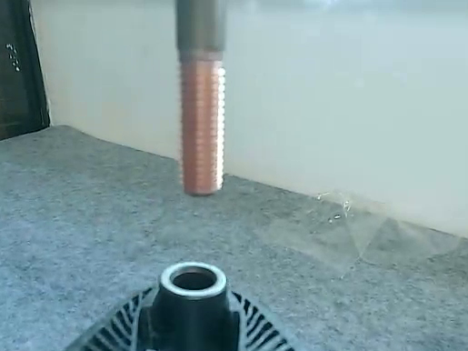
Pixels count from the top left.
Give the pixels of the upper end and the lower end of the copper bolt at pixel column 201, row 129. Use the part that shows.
column 200, row 58 and column 203, row 195
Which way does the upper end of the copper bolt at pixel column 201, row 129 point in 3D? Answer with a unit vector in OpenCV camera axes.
(0.01, -0.96, -0.26)
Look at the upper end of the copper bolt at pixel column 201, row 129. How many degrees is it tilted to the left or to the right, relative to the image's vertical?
to the left by 1°
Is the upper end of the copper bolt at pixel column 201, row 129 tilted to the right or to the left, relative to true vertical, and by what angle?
0°
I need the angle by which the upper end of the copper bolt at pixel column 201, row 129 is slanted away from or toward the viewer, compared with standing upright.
away from the viewer by 8°
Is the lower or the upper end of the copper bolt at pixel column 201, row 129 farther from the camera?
the lower end
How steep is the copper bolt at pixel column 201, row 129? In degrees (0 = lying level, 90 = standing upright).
82°
